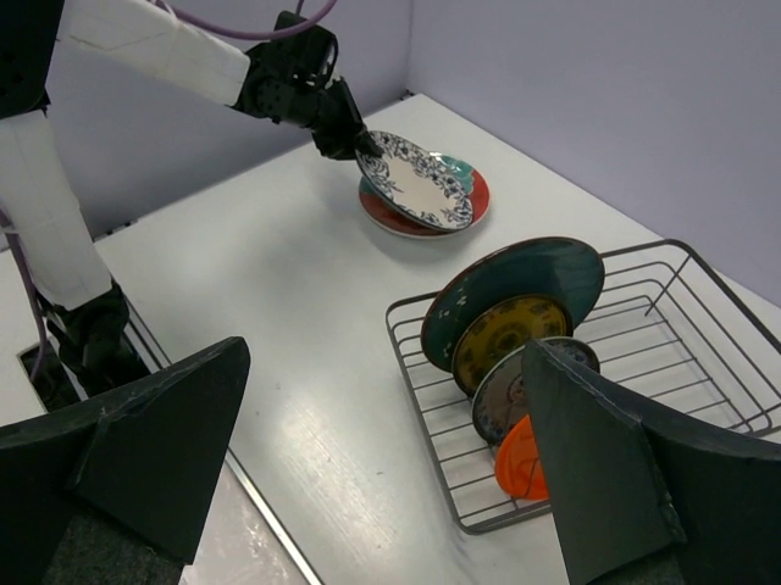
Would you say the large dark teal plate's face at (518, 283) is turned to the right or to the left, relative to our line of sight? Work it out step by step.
Normal (right, down, forward): (0.24, 0.69, -0.68)
Result: To the right
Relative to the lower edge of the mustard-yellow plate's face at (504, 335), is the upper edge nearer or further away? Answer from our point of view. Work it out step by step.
Normal (right, down, forward): (0.24, 0.49, -0.84)
Result: Nearer
